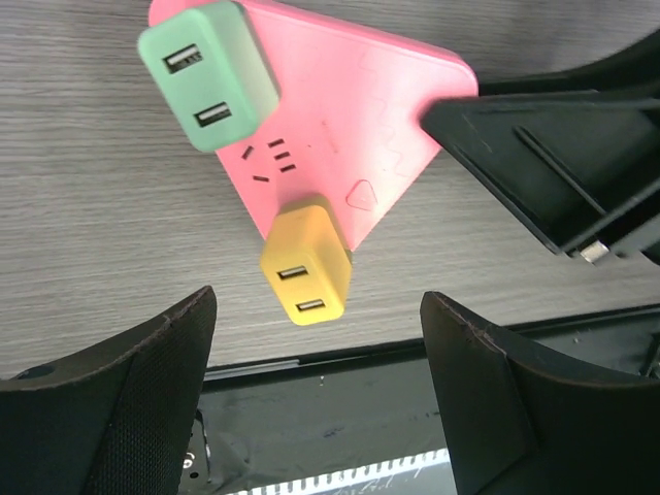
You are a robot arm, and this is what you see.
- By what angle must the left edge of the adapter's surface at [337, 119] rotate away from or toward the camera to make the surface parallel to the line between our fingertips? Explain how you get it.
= Normal (right, down, forward): [-0.04, 0.53, -0.85]
Line between the fingertips: [1.00, 0.00, 0.01]
Result: turn it toward the camera by 3°
